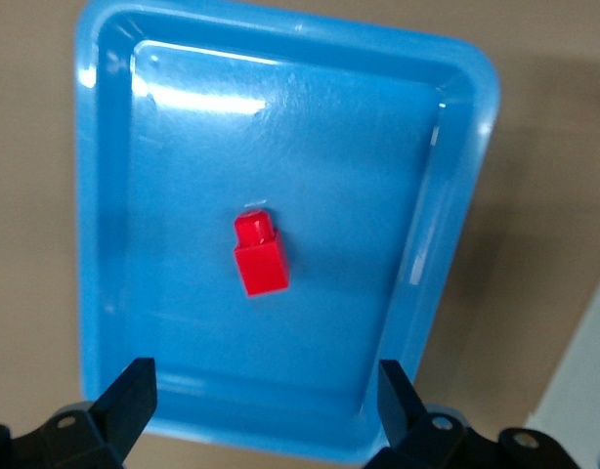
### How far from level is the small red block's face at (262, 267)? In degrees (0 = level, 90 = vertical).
1°

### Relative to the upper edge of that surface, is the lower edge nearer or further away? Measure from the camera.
further away

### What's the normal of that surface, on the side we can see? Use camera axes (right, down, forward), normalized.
(-0.01, 0.27, -0.96)

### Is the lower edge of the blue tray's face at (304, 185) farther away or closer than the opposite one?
farther away

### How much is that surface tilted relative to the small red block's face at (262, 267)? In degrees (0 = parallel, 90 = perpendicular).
2°

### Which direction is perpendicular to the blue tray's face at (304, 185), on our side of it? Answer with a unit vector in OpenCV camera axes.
(0.00, 0.30, -0.95)

